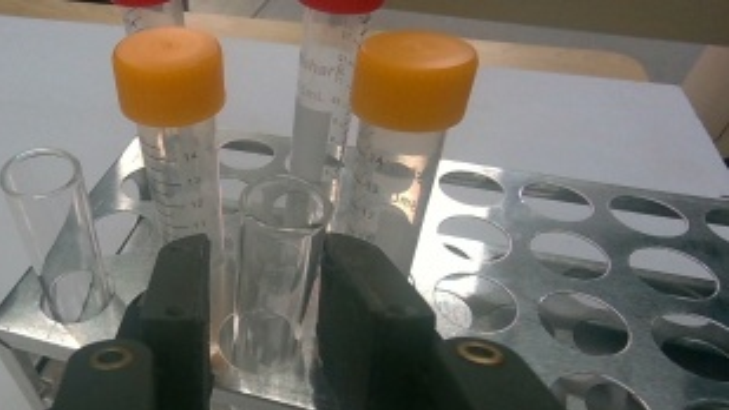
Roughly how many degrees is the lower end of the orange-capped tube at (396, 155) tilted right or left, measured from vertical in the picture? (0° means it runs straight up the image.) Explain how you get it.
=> Ends: lower (370, 265); upper (425, 31)
Result: left by 13 degrees
